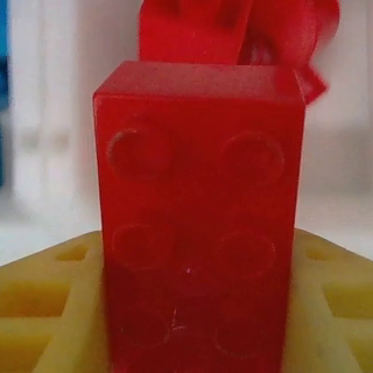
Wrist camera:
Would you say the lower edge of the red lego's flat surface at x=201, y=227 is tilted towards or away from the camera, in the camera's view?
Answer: Away
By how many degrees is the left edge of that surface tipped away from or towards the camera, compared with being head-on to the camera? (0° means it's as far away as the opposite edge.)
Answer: 3° away
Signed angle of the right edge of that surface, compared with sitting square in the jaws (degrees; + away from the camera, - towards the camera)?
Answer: -3
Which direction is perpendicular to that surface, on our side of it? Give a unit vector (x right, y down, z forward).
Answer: (-0.08, 0.47, -0.88)
